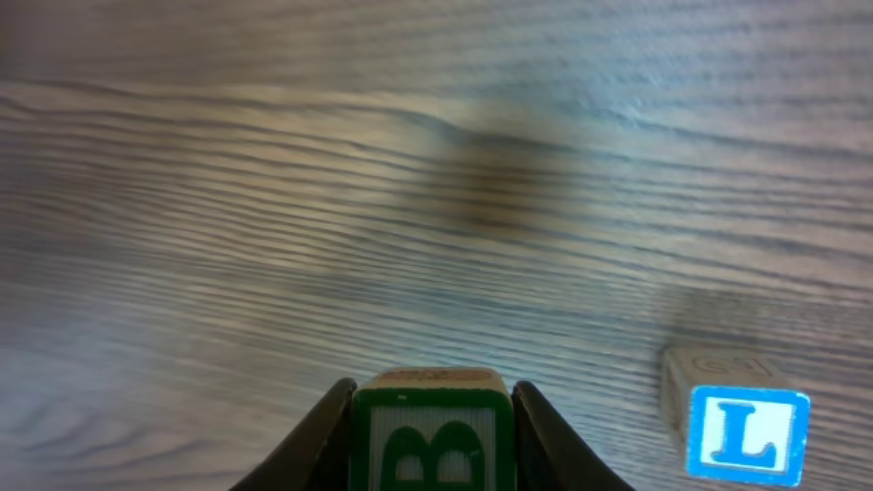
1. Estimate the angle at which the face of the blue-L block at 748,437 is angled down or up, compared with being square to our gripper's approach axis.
up by 20 degrees
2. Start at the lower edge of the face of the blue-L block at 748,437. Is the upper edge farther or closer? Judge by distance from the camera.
closer
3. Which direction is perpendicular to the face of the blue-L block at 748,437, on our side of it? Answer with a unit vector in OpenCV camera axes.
(-0.23, 0.08, -0.97)
